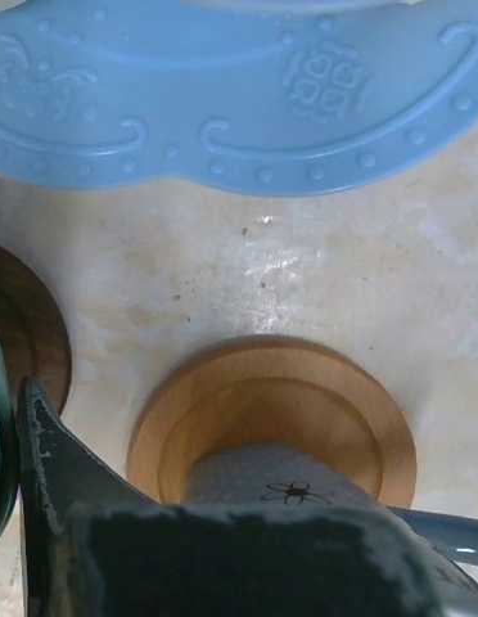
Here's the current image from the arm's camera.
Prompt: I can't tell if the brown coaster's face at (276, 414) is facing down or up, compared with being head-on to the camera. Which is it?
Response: down

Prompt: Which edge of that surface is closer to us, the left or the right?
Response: the left edge

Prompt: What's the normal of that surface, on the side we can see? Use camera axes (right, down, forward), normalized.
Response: (0.20, 0.20, -0.96)

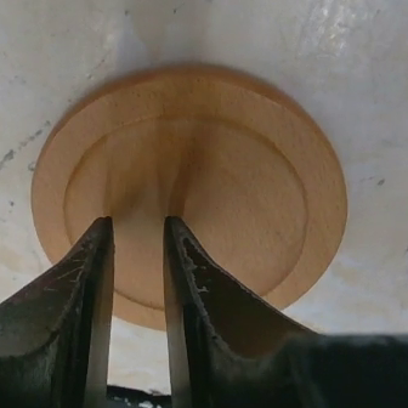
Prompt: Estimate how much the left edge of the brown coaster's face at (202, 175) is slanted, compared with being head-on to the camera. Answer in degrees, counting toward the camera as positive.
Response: -3

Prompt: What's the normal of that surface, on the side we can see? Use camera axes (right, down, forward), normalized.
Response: (-0.04, 0.56, -0.83)

